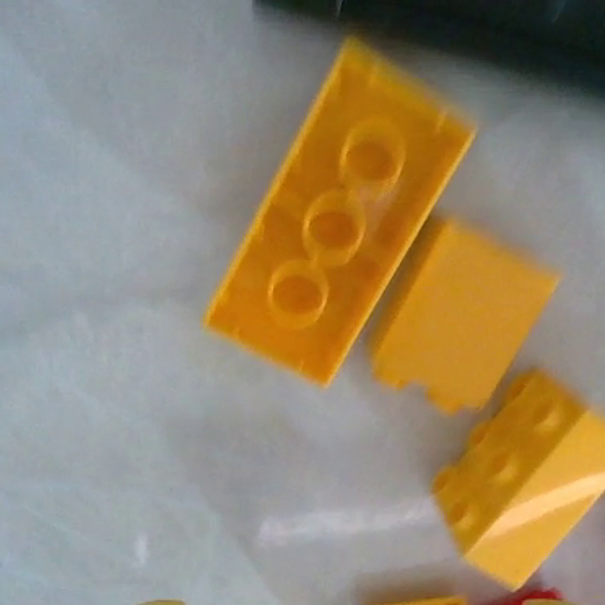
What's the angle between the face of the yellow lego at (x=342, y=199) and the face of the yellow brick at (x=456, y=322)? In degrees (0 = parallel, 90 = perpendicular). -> 2°
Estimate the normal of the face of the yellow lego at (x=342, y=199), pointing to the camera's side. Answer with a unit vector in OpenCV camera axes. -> x=0.01, y=0.21, z=-0.98
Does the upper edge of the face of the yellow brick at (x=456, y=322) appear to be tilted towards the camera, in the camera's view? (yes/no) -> Yes
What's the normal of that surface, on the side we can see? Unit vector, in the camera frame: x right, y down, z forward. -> x=0.02, y=0.23, z=-0.97
